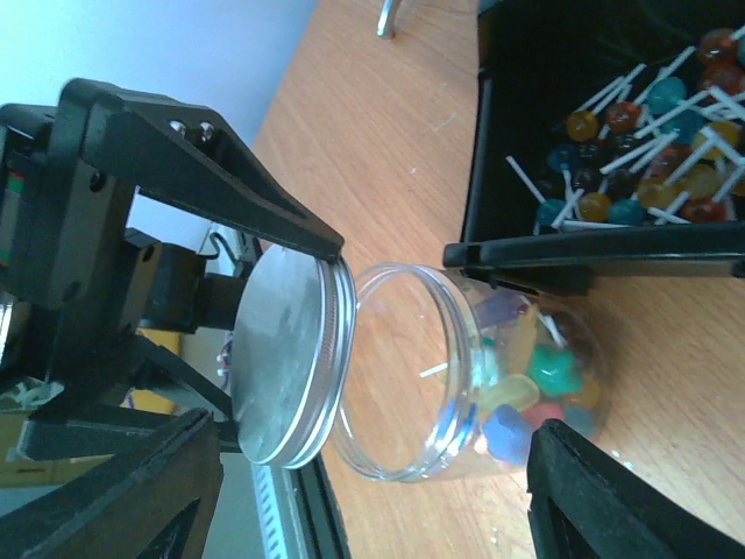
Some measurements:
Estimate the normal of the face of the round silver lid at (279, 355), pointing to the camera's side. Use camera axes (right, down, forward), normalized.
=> x=-0.81, y=-0.21, z=-0.55
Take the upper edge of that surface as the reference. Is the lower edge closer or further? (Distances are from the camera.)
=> Closer
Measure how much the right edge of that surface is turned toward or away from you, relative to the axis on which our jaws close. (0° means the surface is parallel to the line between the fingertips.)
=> Toward me by 53 degrees
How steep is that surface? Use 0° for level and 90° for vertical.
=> 2 degrees
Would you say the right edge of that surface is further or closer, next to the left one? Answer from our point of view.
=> Closer
